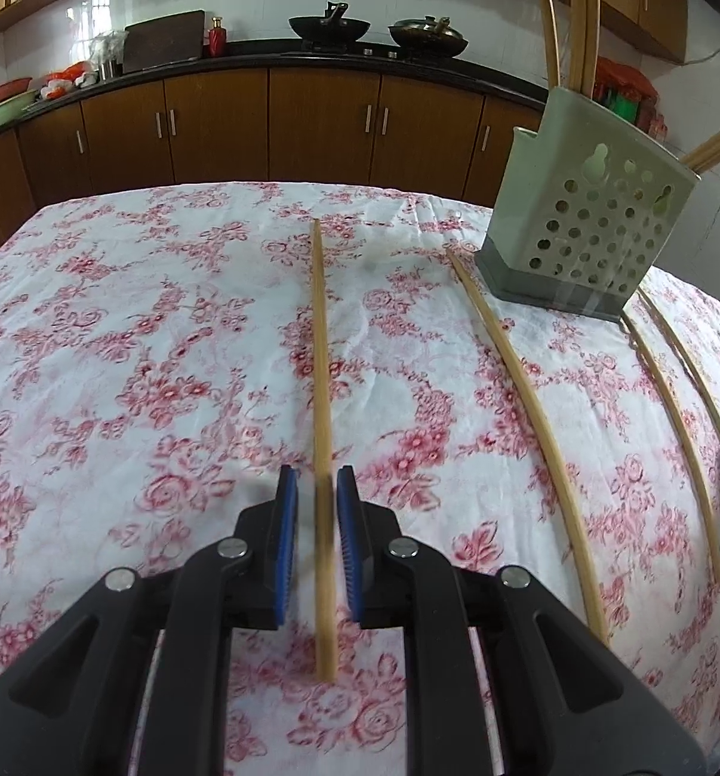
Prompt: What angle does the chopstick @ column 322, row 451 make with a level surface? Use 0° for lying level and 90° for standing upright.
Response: 0°.

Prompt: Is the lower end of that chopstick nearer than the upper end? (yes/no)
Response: Yes.

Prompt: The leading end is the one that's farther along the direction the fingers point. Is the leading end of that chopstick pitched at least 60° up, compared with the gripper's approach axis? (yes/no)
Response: No.

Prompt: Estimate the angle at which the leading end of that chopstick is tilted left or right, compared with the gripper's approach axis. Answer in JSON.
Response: {"direction": "left", "degrees": 1}

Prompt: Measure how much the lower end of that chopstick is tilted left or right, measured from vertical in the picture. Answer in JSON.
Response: {"direction": "right", "degrees": 1}

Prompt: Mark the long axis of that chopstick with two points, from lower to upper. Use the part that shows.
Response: column 327, row 682 and column 316, row 218

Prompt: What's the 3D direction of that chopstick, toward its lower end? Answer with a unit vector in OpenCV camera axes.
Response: [0.08, 0.79, -0.61]

